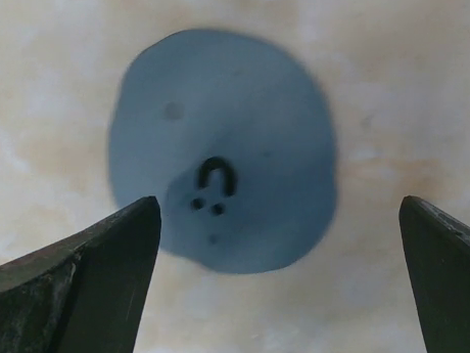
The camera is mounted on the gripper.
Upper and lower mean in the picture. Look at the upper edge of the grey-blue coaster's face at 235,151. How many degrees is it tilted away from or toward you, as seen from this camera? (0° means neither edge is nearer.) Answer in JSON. {"direction": "toward", "degrees": 7}
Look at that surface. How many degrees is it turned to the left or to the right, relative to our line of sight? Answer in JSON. {"direction": "left", "degrees": 11}
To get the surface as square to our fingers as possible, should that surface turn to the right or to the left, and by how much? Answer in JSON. {"turn": "right", "degrees": 6}
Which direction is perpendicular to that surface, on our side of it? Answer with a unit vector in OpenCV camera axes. [-0.19, 0.17, -0.97]
